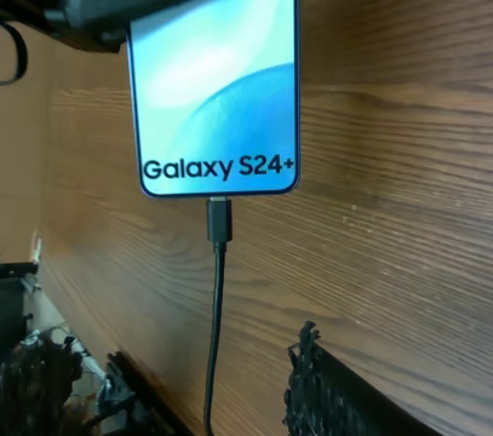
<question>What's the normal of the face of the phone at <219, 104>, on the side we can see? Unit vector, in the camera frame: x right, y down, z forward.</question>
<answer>x=-0.03, y=0.21, z=-0.98</answer>
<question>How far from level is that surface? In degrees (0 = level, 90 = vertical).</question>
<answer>44 degrees</answer>
